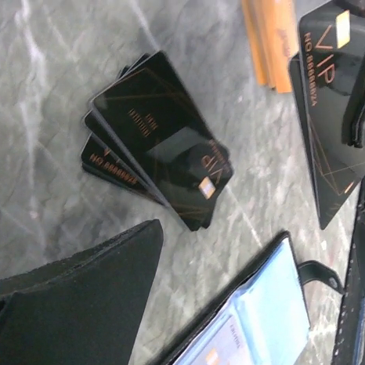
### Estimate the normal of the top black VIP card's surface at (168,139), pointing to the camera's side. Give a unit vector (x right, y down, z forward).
x=0.67, y=-0.03, z=-0.74

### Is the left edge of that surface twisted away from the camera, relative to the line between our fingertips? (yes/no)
No.

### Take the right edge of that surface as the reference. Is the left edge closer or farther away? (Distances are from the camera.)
Closer.

